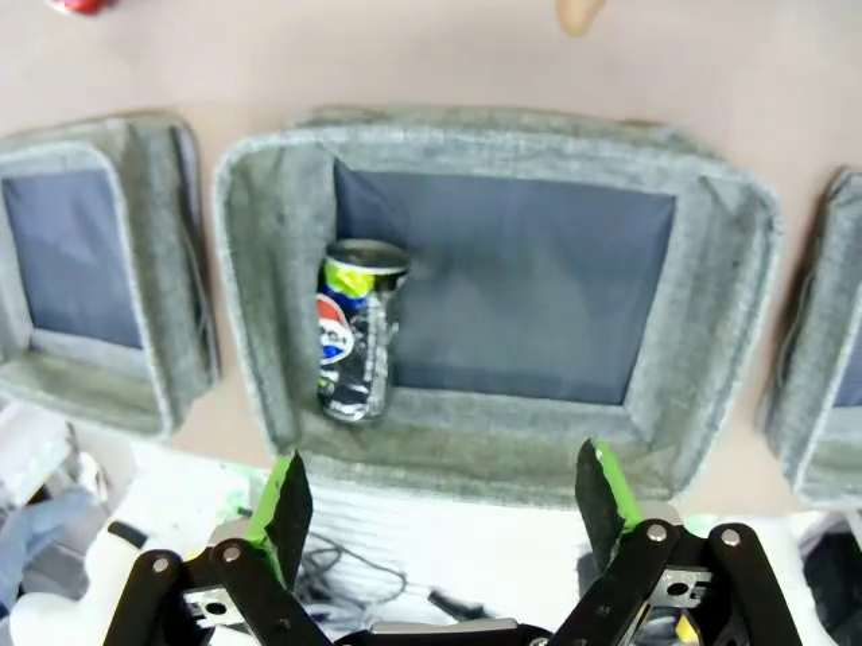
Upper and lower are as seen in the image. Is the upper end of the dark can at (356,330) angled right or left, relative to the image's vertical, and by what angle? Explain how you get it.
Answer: Ends: upper (364,239); lower (350,422)
Result: right by 4 degrees
